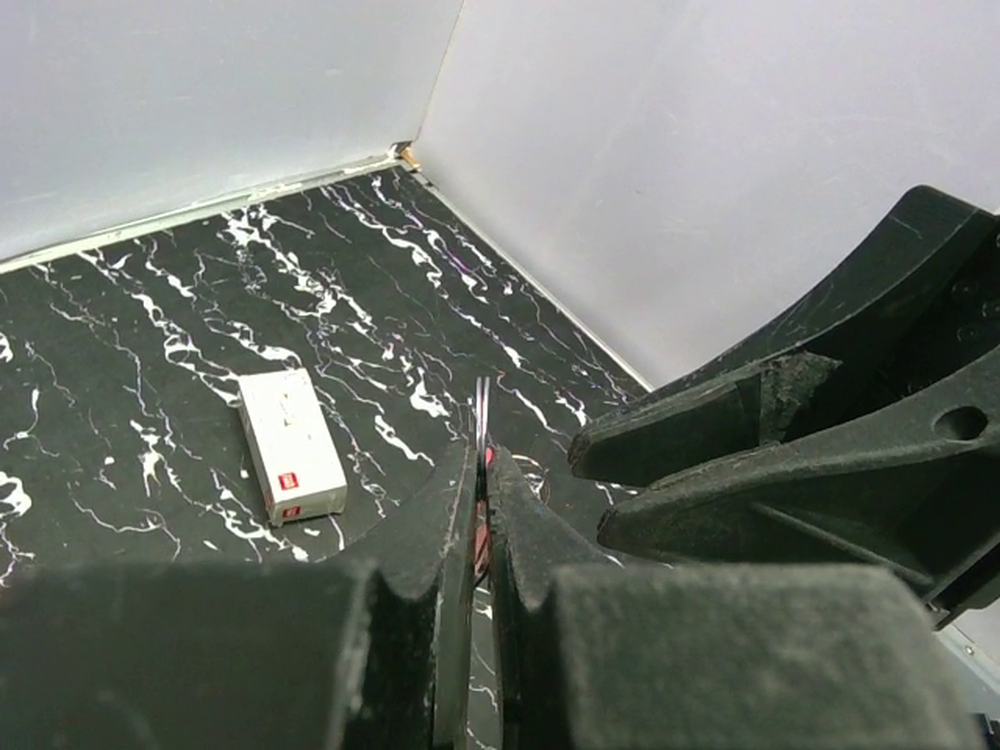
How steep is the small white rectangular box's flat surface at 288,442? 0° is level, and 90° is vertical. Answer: 1°
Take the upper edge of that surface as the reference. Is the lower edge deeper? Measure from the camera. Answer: nope
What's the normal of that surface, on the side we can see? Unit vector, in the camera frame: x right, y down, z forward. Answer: (0.36, -0.60, -0.71)
